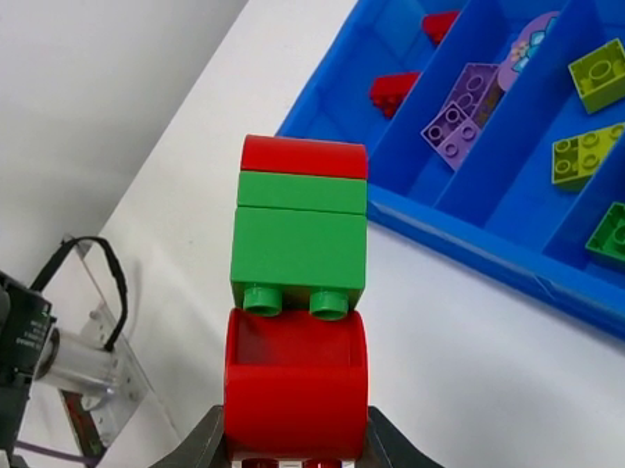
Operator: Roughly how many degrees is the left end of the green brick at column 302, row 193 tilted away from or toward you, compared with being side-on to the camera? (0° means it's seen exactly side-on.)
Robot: 0°
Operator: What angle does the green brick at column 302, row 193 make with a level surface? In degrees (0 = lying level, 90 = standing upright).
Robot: 41°
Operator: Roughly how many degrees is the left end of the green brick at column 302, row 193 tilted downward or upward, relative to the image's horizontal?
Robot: up by 5°
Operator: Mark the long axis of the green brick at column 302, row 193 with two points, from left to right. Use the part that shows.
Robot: column 238, row 187 and column 367, row 198
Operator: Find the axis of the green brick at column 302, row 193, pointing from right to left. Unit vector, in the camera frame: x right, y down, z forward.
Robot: (-1.00, -0.08, -0.02)
